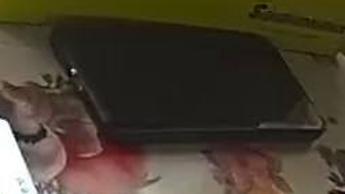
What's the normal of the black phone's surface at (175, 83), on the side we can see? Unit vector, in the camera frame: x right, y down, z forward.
(0.49, -0.64, -0.59)
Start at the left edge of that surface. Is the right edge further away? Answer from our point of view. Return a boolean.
True
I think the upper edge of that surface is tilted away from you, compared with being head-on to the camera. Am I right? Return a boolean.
True
